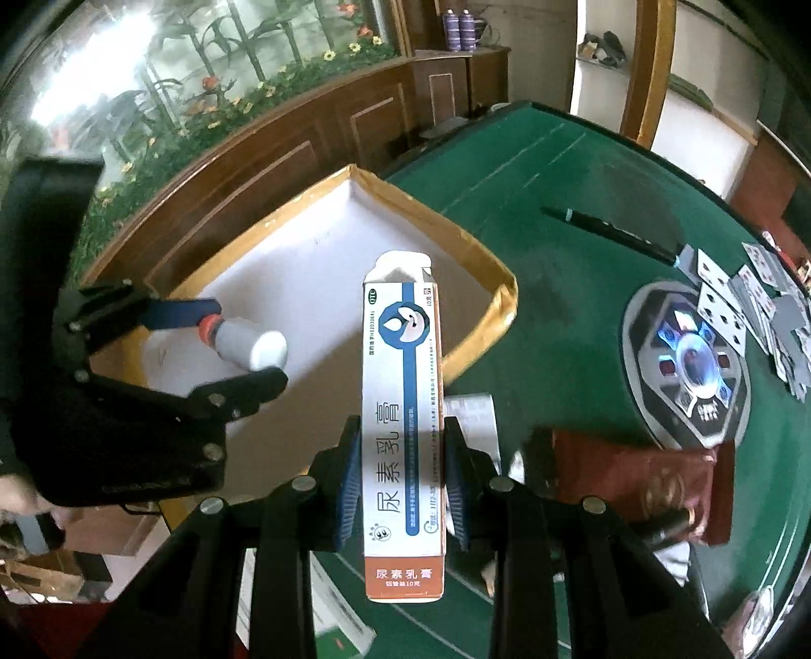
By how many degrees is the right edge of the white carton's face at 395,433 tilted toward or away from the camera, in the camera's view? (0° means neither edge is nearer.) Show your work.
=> Normal (right, down, forward): (-0.01, -0.34, -0.94)
Result: 2° toward
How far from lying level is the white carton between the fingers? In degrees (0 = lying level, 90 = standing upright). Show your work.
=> Ends: lower 407,602; upper 399,251
Axis, upper to lower (right, down, forward): (0.03, 0.94, -0.34)
Up: (-0.12, -0.49, -0.86)
Result: 10°
